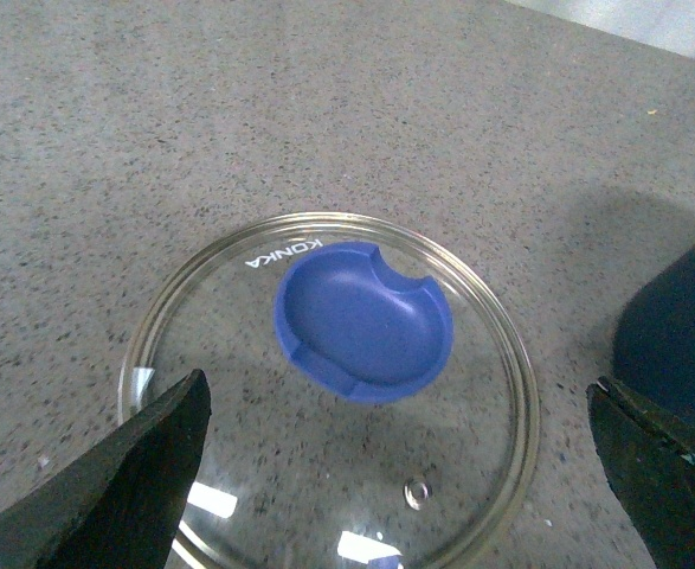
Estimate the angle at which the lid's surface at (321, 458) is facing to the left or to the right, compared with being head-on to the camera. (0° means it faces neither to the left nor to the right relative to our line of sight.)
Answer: 7° right
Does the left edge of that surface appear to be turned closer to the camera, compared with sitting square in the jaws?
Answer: yes
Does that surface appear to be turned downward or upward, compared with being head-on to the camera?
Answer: up
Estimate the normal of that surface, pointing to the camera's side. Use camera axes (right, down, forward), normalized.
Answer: [0.16, -0.57, -0.81]
